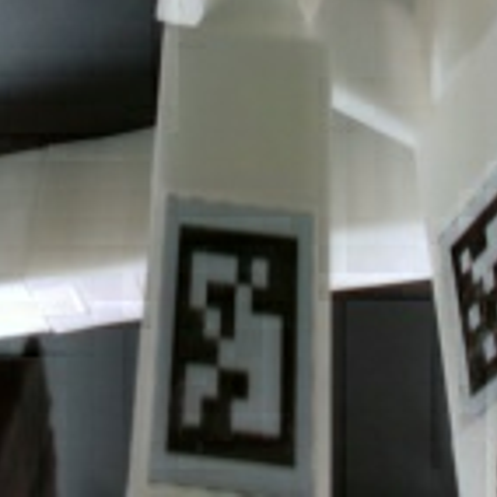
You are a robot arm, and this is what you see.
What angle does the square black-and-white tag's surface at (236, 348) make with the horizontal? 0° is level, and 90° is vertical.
70 degrees
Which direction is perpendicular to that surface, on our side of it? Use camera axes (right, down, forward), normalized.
[0.01, -0.20, -0.98]
